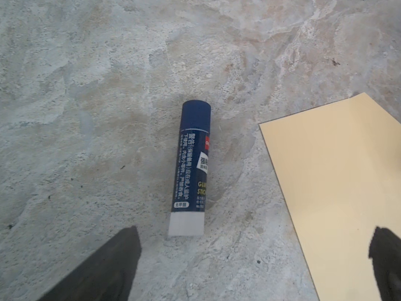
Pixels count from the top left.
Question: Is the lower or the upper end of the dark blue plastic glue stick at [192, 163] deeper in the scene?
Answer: upper

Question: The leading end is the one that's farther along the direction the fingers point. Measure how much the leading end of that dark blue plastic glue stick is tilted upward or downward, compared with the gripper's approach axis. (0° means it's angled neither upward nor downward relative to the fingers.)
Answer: up by 38°

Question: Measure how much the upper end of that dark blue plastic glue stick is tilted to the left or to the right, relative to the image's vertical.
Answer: right by 5°

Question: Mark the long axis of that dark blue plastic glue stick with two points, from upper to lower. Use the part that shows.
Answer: [197, 100] and [186, 235]

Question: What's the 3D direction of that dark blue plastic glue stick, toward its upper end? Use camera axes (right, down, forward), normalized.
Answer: [0.06, -0.97, 0.25]

